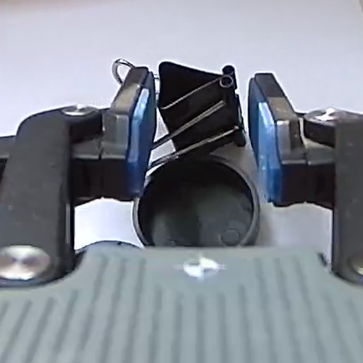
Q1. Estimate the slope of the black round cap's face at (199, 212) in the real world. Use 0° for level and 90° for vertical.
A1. 6 degrees

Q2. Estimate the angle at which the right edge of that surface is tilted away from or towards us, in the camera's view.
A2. towards us by 7 degrees

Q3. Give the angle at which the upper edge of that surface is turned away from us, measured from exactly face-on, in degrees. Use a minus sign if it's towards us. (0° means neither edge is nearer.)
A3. 18

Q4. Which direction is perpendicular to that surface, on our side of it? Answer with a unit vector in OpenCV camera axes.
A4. (-0.14, -0.35, -0.92)

